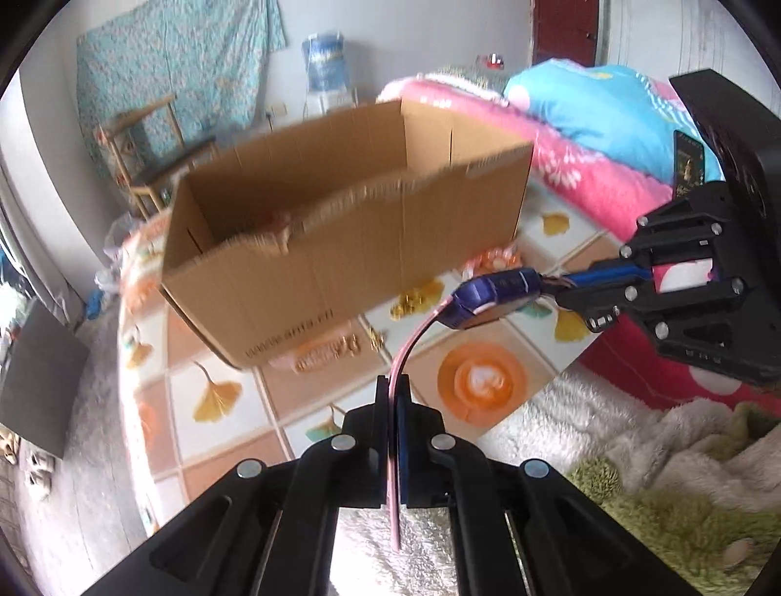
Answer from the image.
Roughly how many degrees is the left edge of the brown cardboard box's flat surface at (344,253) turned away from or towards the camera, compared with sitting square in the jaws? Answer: towards by 29 degrees
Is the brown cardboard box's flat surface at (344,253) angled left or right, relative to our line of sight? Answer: right
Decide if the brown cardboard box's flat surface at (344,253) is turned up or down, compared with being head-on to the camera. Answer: down
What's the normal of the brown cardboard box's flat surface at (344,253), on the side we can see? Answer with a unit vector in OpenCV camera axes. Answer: x=0.48, y=0.67, z=-0.56
